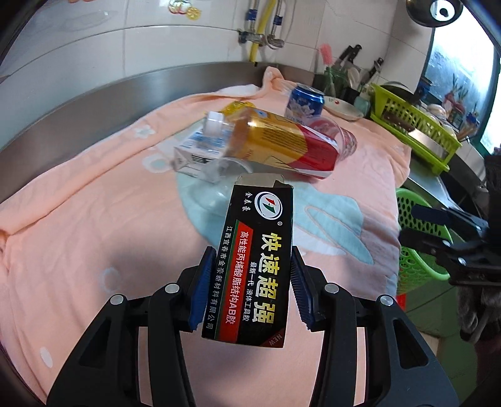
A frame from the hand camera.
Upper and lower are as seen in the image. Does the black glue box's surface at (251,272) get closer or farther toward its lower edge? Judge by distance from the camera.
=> closer
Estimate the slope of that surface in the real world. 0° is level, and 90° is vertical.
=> 10°
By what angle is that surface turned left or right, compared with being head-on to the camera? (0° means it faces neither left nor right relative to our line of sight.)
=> right by 1°
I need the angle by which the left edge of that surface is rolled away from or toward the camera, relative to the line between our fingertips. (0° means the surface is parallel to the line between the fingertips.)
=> 0°
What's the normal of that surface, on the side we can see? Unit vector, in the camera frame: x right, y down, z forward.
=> x=0.02, y=-0.59, z=-0.81
